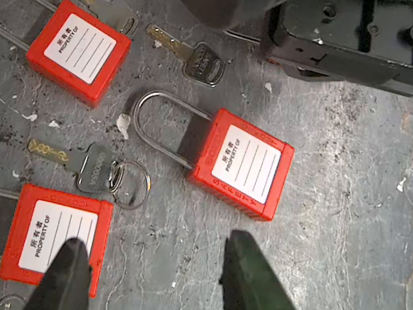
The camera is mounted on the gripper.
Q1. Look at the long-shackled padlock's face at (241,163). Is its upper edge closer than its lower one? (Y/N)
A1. N

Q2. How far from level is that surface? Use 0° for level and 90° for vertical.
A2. 1 degree.

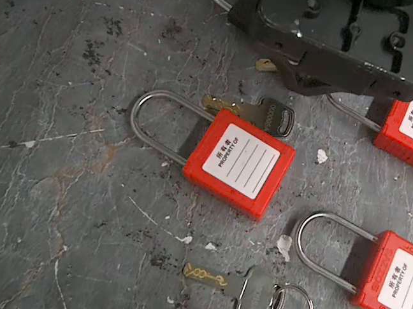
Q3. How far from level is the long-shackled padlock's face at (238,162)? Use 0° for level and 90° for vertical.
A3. 0 degrees.

